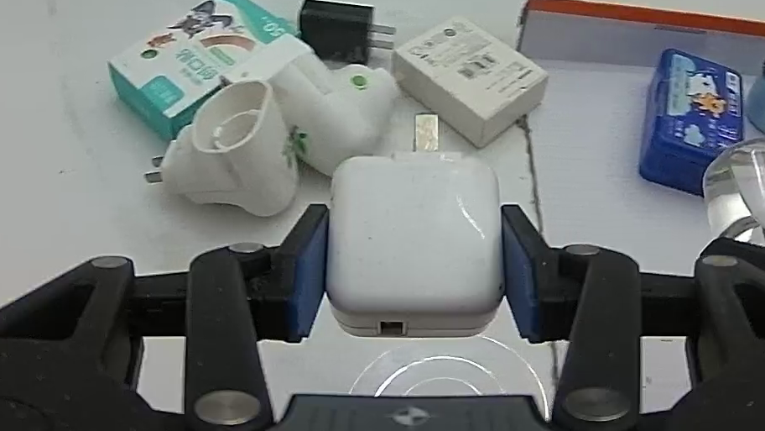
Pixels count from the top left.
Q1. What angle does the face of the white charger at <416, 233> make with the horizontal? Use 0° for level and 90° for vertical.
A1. 11°.

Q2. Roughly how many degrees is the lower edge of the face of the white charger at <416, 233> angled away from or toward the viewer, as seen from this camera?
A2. Toward by 23°.

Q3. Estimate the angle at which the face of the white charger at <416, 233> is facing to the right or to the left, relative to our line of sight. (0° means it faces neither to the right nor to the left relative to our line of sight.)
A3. 0°.

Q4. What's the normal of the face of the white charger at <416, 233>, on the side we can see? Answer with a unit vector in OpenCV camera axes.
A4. [-0.05, -0.41, -0.91]

